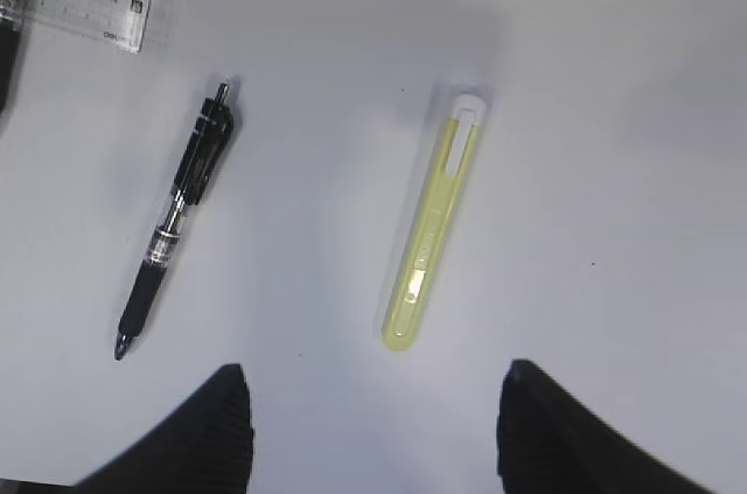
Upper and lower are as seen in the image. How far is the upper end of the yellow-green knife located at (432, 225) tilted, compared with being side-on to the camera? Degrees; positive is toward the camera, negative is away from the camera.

14

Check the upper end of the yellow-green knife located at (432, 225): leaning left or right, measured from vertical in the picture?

Right

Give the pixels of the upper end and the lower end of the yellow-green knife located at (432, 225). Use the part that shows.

(473, 95) and (392, 349)

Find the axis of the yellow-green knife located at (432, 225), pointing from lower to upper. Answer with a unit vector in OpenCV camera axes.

x=0.26, y=-0.92, z=-0.29

